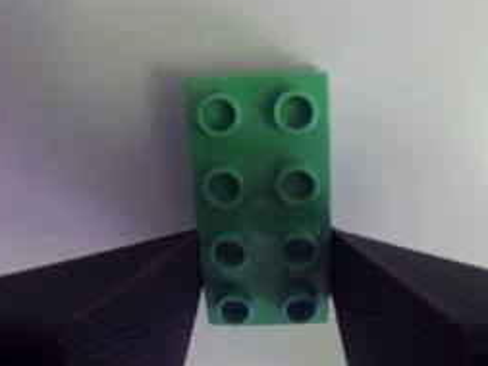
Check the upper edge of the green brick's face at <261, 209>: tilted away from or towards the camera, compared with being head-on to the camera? towards
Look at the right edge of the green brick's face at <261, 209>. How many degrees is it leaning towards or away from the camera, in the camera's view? 0 deg
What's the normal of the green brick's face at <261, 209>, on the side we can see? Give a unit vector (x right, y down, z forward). x=-0.03, y=0.27, z=-0.96
